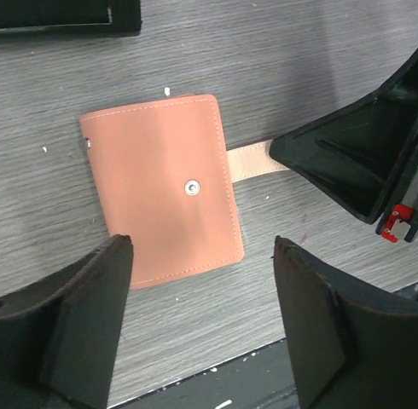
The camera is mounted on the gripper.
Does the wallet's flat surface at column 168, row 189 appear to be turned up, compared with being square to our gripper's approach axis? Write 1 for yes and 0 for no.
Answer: 1
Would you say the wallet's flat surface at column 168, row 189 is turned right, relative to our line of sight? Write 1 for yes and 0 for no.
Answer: 1
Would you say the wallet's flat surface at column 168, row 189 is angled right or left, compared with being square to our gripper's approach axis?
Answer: Right.
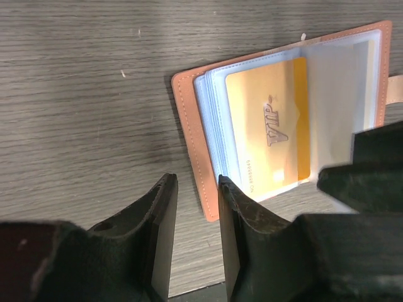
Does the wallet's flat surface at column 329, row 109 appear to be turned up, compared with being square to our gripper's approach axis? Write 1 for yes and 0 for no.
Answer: 1
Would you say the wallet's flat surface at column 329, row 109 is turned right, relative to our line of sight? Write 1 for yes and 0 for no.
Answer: 1
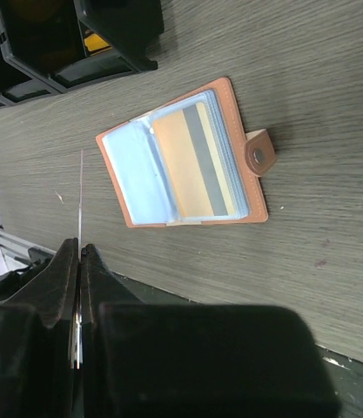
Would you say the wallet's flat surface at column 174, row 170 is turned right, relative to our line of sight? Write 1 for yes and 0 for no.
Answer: 0
